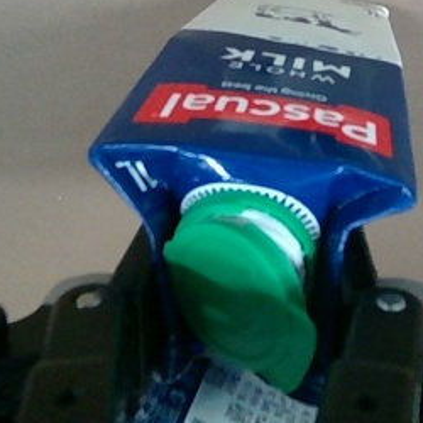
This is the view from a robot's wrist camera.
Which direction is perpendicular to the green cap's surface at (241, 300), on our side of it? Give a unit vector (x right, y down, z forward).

x=-0.45, y=0.53, z=-0.72

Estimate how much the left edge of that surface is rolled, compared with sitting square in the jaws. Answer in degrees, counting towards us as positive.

-21

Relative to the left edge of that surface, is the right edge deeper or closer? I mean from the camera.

Closer.

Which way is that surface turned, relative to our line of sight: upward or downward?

Downward.

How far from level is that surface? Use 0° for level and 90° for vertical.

23°.

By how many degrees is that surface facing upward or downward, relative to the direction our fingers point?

14° downward.

